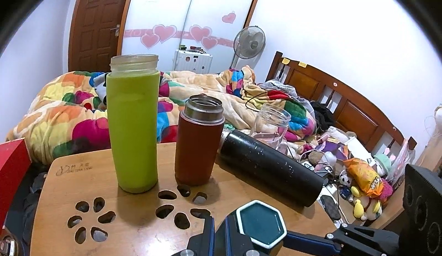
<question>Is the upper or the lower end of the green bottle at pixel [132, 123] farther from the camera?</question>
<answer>The lower end</answer>
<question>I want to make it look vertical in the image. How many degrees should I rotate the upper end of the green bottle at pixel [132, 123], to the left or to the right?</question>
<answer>Turn it 3° to the right</answer>
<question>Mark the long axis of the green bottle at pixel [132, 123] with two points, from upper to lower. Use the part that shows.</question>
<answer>[133, 54] and [140, 192]</answer>
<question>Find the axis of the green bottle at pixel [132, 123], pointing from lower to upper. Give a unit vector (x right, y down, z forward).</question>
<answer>x=0.22, y=-0.88, z=-0.43</answer>
